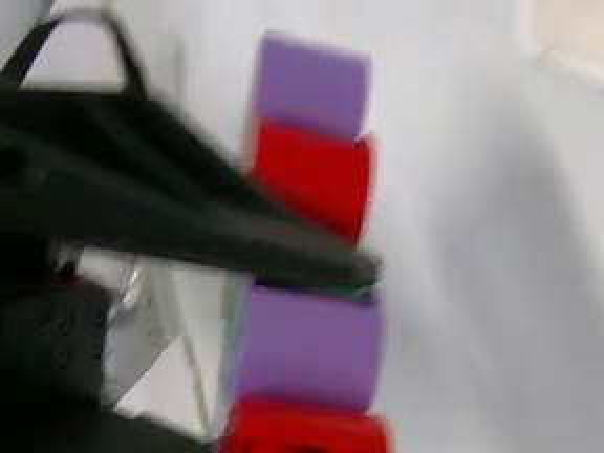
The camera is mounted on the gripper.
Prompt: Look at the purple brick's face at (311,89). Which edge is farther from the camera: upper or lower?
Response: Upper

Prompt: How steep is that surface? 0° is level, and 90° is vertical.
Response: 58°

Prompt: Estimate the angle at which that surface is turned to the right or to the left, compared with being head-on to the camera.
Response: Right by 12°

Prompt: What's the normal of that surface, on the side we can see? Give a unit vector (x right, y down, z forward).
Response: x=0.17, y=-0.44, z=-0.88

